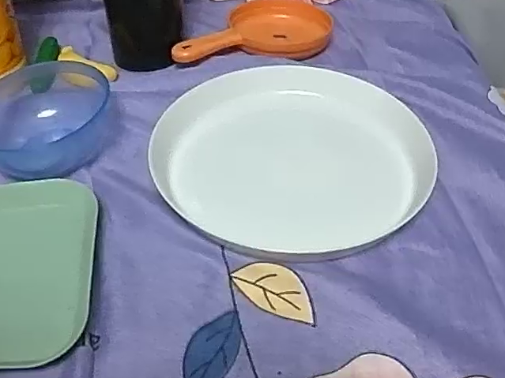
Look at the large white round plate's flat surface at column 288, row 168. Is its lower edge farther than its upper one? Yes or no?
No.
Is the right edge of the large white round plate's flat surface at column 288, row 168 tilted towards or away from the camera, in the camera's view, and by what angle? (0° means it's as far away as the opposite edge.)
3 deg away from the camera.
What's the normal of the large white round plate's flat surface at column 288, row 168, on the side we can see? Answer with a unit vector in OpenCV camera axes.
x=0.00, y=-0.71, z=-0.71
